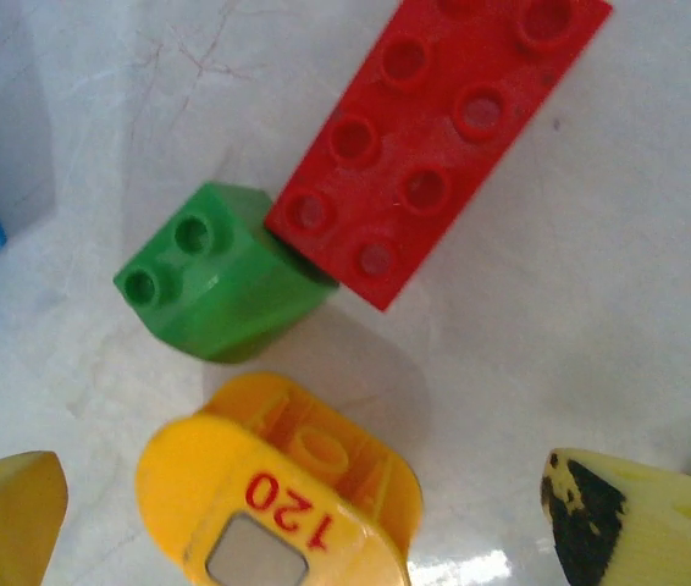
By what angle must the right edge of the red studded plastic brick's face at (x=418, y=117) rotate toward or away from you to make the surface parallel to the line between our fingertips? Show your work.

Normal (right, down, forward): (-0.20, 0.17, -0.96)
Line between the fingertips: (1.00, -0.01, 0.09)
Result: turn it away from me by 17 degrees

